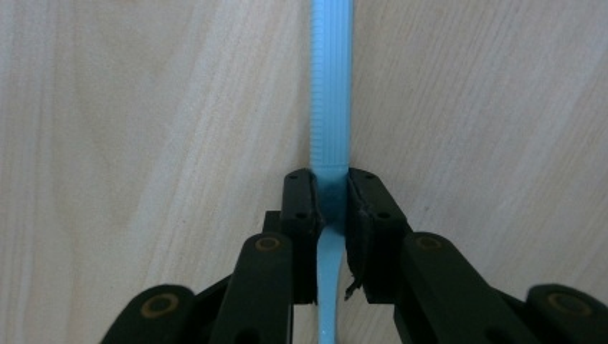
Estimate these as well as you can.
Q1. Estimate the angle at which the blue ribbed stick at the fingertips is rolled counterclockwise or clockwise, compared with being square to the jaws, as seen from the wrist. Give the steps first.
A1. Ends: upper 333,0; lower 328,343
Axis, lower to upper (right, down, forward): (-0.01, -0.97, -0.26)
Fingers: (0.00, -0.30, 0.95)
Result: 0 degrees

